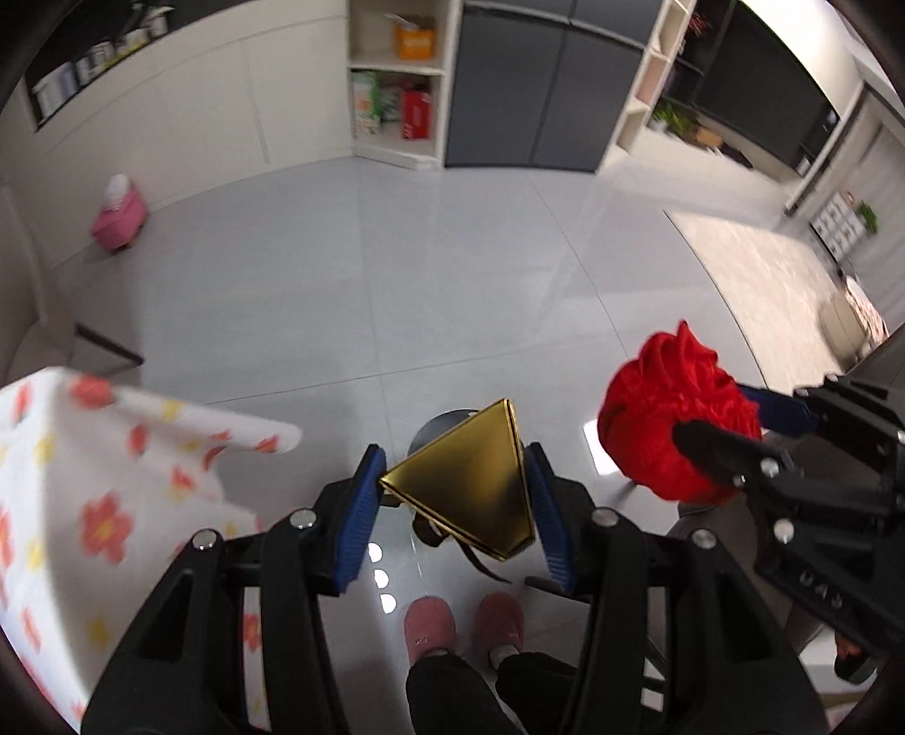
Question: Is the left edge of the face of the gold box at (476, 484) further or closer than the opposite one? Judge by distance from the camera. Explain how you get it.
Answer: Normal (right, down, forward): x=0.09, y=-0.14, z=-0.99
Result: closer

